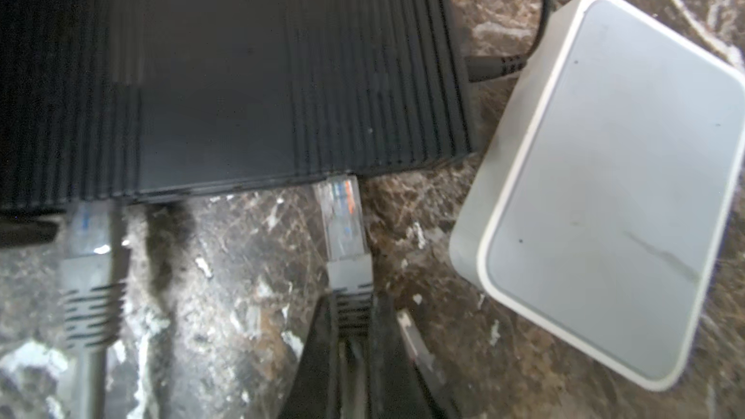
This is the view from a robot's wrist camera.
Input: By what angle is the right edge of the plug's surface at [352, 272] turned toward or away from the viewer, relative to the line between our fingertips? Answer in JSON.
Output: {"direction": "none", "degrees": 0}
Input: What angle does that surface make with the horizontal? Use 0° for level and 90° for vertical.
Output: 6 degrees
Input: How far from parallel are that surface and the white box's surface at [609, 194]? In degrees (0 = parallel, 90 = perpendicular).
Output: 5 degrees
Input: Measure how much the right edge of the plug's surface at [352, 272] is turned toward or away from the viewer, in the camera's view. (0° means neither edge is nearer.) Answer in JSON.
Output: {"direction": "none", "degrees": 0}
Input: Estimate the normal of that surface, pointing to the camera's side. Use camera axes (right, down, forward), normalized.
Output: x=0.05, y=0.04, z=-1.00
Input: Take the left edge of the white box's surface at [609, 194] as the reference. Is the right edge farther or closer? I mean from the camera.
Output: farther
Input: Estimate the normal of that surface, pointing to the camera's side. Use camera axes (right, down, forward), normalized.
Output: x=0.14, y=0.06, z=-0.99
